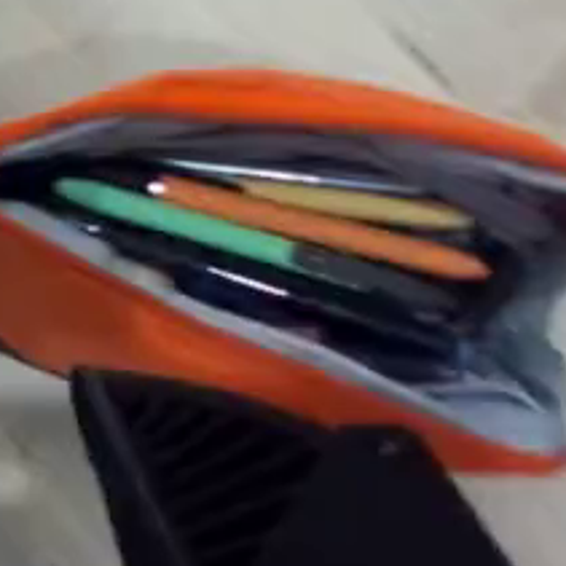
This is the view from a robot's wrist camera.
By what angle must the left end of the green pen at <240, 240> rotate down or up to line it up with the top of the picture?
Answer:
turn it 16 deg down
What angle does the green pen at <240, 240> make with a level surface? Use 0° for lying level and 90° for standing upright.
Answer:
5 deg
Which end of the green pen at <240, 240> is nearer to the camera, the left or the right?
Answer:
left
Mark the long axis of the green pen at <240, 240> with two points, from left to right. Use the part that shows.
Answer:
<54, 186> and <452, 302>
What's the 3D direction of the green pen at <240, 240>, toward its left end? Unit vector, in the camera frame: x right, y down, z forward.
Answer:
(-0.91, -0.30, -0.28)
